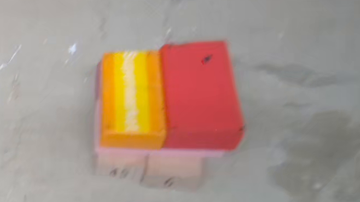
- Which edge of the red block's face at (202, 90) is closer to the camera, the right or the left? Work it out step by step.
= Normal (right, down, forward): [0.19, -0.66, -0.73]
Result: the left edge
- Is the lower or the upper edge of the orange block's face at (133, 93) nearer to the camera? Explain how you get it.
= Normal (right, down, forward): [0.16, -0.66, -0.73]
Result: the lower edge
